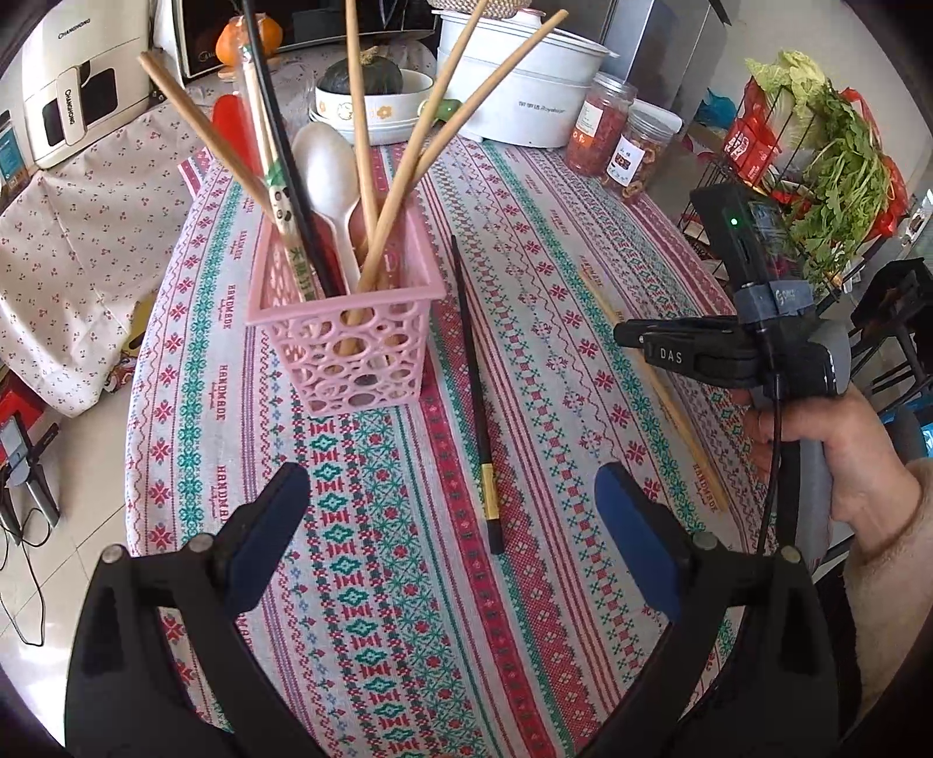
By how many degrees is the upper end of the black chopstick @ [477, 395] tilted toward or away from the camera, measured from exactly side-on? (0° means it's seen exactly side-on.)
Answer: 33° away from the camera
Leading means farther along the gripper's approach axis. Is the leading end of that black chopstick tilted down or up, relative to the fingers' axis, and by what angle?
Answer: 43° up
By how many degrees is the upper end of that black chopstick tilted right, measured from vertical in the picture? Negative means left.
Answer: -8
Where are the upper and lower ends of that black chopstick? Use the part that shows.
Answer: [452, 235] and [498, 554]
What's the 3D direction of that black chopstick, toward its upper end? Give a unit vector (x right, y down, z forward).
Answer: x=-0.11, y=-0.86, z=0.49
